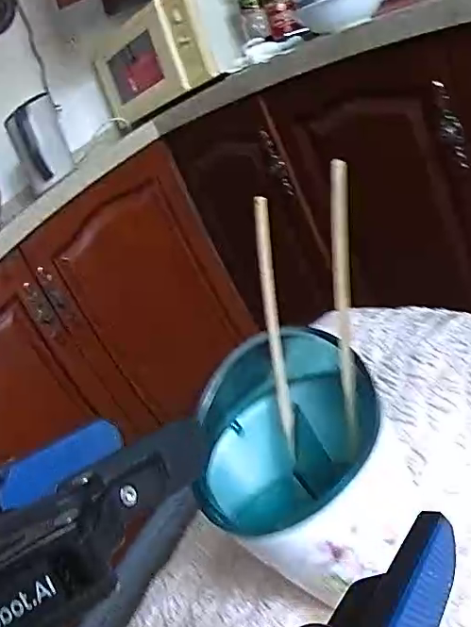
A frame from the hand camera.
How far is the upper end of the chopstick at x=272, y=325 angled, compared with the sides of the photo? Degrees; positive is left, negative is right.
7
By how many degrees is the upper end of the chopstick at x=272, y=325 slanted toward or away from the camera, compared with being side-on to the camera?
2 degrees toward the camera
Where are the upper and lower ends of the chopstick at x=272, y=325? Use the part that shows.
x=260, y=195 and x=294, y=454
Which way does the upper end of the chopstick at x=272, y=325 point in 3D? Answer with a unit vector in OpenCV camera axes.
x=-0.14, y=-0.99, z=-0.01
